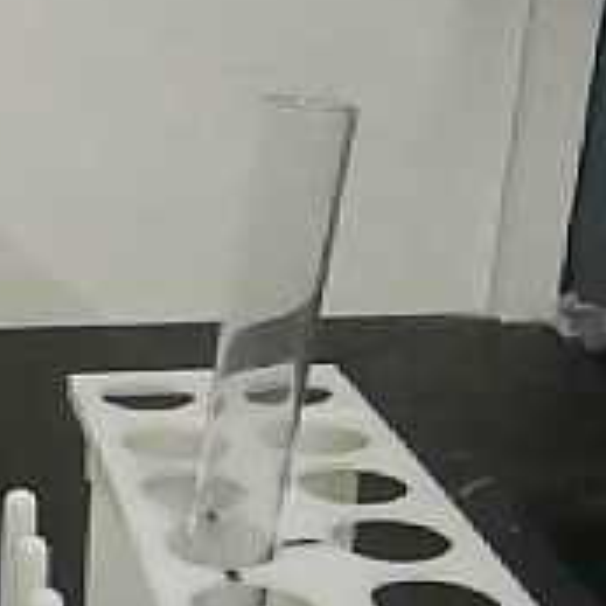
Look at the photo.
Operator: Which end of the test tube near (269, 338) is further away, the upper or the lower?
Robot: Lower
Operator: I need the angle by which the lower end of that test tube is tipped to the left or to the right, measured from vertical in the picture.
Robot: Left by 11 degrees
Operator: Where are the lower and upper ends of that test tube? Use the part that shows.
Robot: (224, 565) and (316, 99)
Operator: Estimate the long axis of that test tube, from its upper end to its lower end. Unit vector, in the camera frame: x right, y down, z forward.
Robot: x=-0.17, y=0.95, z=0.25
